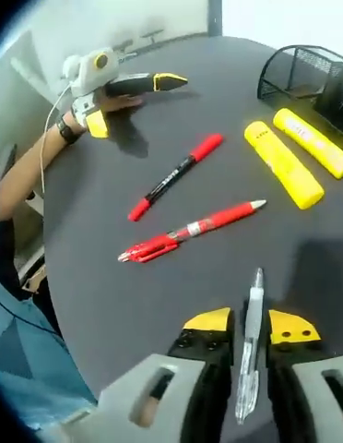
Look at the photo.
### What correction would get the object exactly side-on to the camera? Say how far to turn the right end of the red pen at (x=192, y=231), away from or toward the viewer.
turn it away from the viewer by 4 degrees

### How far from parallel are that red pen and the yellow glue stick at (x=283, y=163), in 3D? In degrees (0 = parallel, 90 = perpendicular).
88 degrees

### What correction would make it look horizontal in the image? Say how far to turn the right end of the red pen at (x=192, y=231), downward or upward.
turn it downward by 23 degrees

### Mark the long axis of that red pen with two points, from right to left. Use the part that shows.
(x=265, y=200) and (x=119, y=263)

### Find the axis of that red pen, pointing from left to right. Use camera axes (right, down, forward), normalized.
[0.91, -0.39, -0.14]

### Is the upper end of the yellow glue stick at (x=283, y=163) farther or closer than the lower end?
farther

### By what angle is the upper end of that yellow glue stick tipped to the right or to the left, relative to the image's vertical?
to the left by 39 degrees

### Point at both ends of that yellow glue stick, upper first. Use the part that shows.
(x=250, y=124) and (x=314, y=204)

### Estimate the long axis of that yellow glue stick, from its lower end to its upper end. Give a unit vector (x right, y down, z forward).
[-0.30, -0.81, 0.50]

